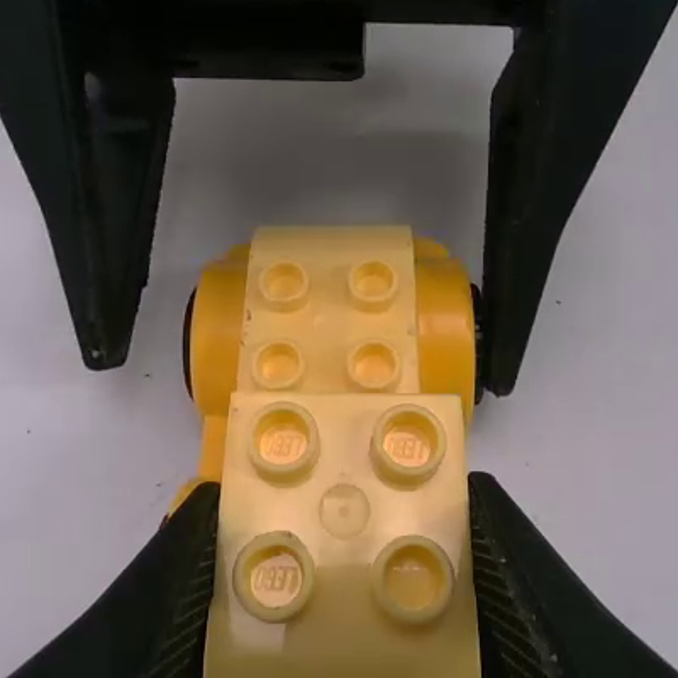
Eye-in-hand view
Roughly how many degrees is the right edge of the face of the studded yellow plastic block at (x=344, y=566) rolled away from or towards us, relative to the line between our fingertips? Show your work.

Normal (right, down, forward): [-0.09, -0.54, -0.84]
Line between the fingertips: [1.00, -0.01, -0.01]
Result: towards us by 5 degrees

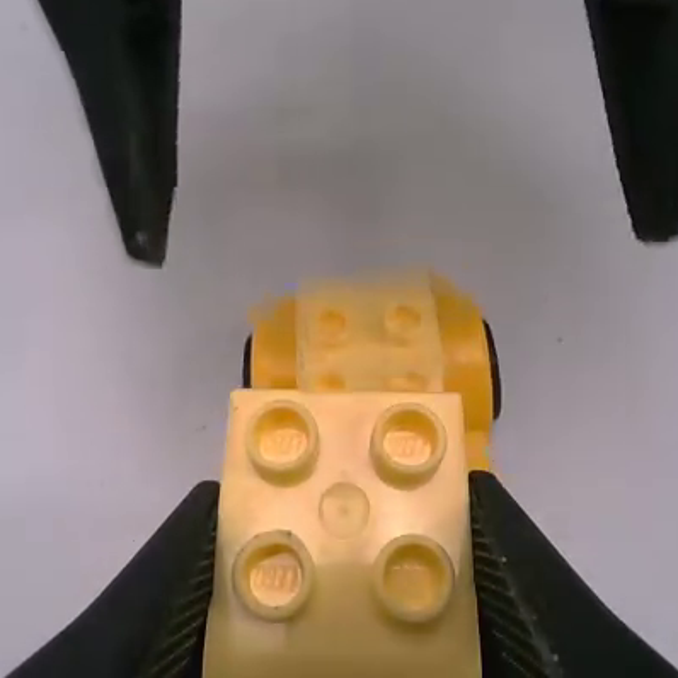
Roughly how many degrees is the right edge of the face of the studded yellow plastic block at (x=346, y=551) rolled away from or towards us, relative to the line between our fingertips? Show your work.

Normal (right, down, forward): [-0.03, -0.45, -0.89]
Line between the fingertips: [1.00, -0.01, -0.01]
Result: towards us by 1 degree

